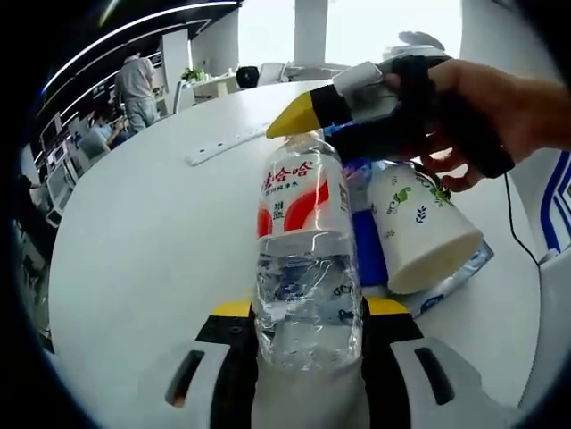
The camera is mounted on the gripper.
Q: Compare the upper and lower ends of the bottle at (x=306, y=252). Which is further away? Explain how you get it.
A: Ends: upper (x=305, y=132); lower (x=306, y=370)
Axis, lower to upper (right, down, forward): (0.04, -0.90, 0.44)
Result: upper
